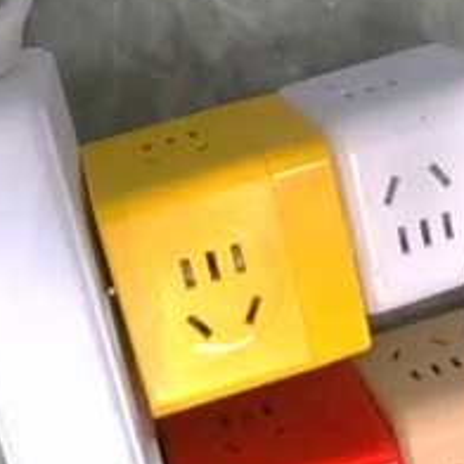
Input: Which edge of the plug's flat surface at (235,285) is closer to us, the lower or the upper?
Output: Upper
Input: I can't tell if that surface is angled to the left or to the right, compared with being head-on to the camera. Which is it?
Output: Right
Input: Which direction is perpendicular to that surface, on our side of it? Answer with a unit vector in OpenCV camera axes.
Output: x=0.14, y=0.27, z=-0.95
